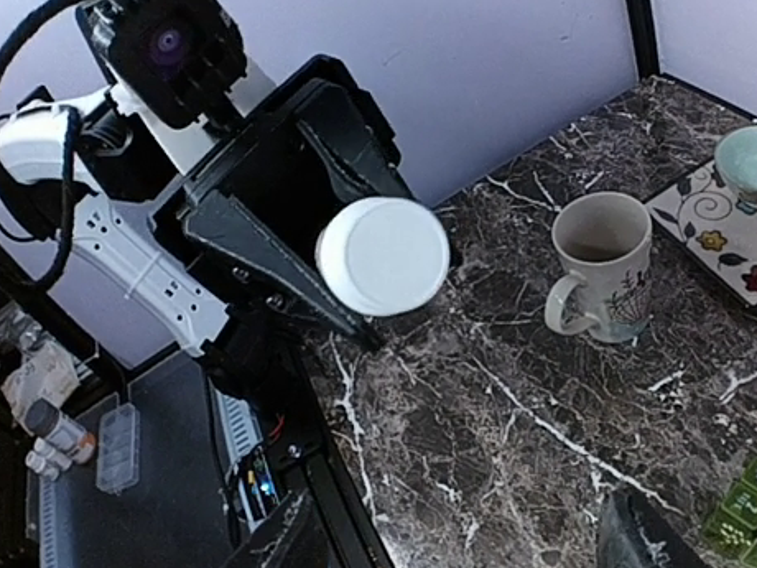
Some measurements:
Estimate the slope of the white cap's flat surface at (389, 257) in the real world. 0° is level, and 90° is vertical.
56 deg
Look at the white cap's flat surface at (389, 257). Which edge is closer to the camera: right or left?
Left
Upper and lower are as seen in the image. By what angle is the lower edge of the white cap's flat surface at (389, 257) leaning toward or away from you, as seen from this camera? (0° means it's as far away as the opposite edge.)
1 deg away
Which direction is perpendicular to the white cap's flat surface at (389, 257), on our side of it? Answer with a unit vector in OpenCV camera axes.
(0.17, 0.06, -0.98)
